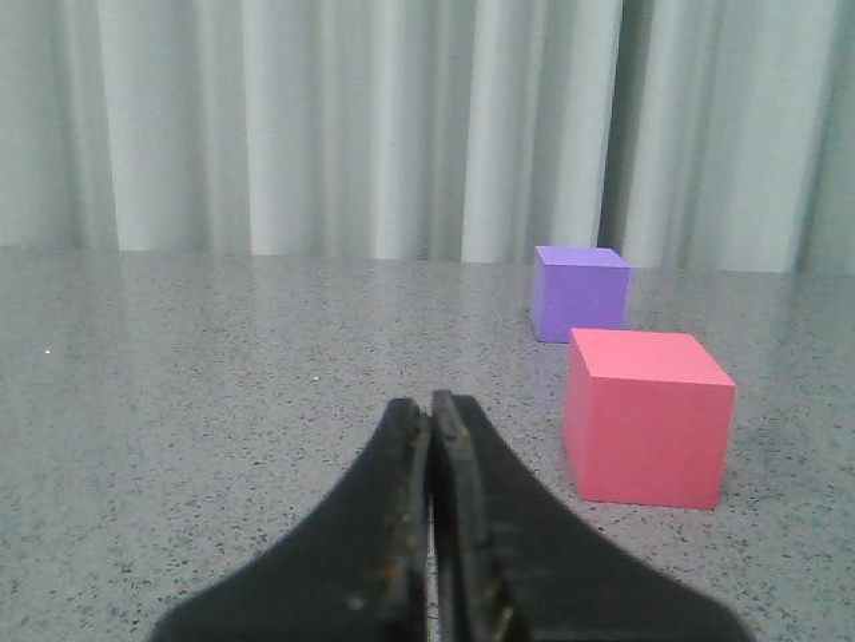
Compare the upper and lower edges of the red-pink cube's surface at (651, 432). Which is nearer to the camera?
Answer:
Upper
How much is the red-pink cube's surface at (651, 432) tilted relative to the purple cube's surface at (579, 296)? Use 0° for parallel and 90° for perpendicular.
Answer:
4 degrees
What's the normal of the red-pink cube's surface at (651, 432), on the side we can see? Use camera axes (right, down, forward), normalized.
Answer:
x=-0.10, y=0.35, z=-0.93
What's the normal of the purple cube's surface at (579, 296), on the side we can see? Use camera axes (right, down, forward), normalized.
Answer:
x=-0.03, y=0.34, z=-0.94
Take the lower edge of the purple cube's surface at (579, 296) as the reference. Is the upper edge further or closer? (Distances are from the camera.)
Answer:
Closer
